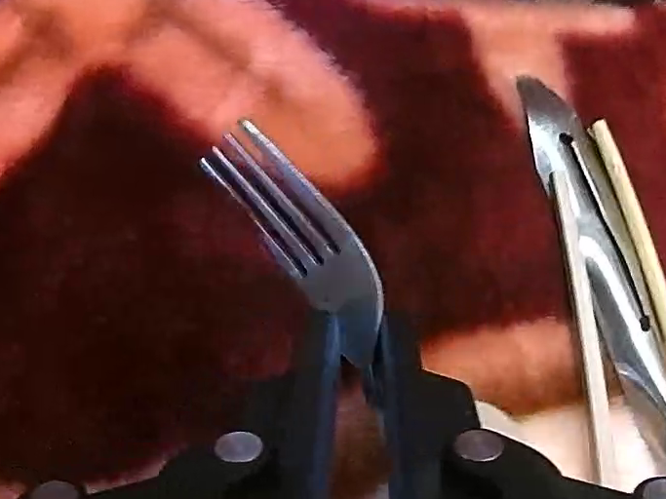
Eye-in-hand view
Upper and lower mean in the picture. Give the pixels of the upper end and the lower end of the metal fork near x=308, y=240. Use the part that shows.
x=227, y=130 and x=392, y=348
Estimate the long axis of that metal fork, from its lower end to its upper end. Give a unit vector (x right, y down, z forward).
(-0.58, -0.76, 0.29)
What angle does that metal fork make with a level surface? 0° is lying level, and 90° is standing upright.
9 deg
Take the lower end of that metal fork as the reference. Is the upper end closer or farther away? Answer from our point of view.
farther away
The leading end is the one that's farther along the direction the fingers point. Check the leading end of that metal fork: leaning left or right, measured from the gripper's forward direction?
left
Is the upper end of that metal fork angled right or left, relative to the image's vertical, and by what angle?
left by 37 deg
